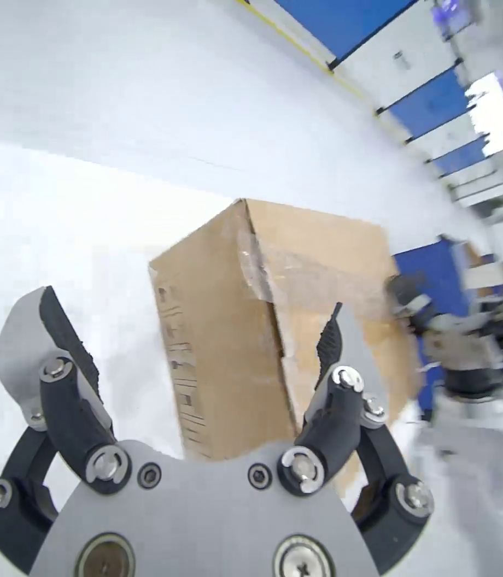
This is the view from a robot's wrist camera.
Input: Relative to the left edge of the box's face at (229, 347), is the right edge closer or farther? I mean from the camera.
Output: closer
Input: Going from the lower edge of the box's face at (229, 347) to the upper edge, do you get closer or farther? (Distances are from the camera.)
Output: closer
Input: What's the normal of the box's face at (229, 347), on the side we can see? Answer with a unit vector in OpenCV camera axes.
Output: x=-0.65, y=0.10, z=-0.76
